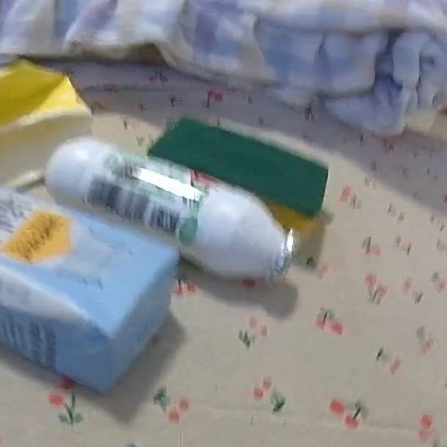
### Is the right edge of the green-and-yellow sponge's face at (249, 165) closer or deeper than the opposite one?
Deeper

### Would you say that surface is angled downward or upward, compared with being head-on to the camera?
Up

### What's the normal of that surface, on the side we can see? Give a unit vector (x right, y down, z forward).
[0.23, -0.77, -0.60]

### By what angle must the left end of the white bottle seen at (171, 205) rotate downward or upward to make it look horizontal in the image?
Turn it 26 degrees down

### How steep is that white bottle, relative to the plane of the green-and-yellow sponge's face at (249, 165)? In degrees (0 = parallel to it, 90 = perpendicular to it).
4 degrees

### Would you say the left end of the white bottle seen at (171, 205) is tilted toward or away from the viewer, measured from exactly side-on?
Away

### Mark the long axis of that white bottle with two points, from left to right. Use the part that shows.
(50, 154) and (286, 269)

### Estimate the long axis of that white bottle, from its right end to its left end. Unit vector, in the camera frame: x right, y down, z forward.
[-0.86, -0.48, 0.16]

